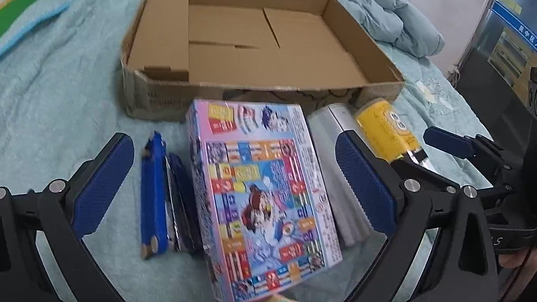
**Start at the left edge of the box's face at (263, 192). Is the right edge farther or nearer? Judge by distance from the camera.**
farther

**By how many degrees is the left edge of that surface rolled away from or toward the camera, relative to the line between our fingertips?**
toward the camera by 17°

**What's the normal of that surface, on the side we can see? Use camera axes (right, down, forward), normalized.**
(0.43, -0.31, -0.85)

